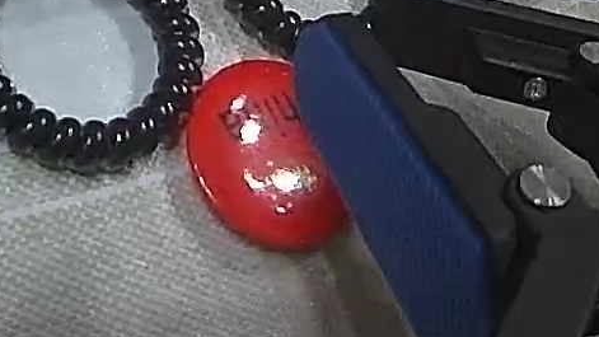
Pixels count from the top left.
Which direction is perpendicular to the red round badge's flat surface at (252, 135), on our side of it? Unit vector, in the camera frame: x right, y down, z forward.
[0.31, -0.44, -0.84]
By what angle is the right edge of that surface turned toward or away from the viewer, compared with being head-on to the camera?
17 degrees away
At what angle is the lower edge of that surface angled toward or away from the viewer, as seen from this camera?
29 degrees toward
